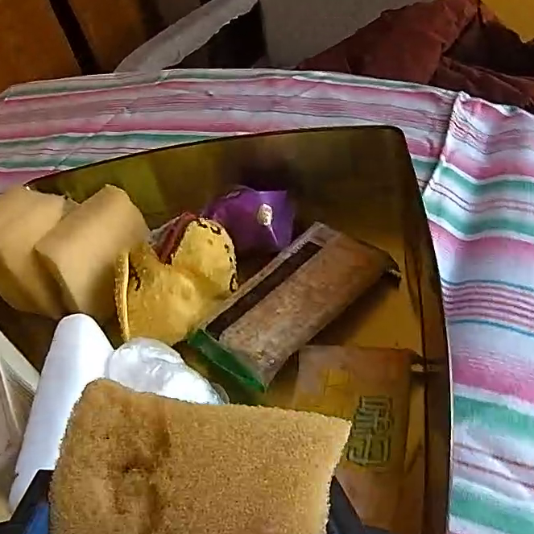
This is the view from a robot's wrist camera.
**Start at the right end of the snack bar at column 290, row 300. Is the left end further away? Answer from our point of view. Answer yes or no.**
No.

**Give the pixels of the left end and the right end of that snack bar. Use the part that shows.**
column 209, row 370 and column 370, row 229

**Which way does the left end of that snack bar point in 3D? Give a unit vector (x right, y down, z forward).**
(-0.70, 0.57, -0.43)

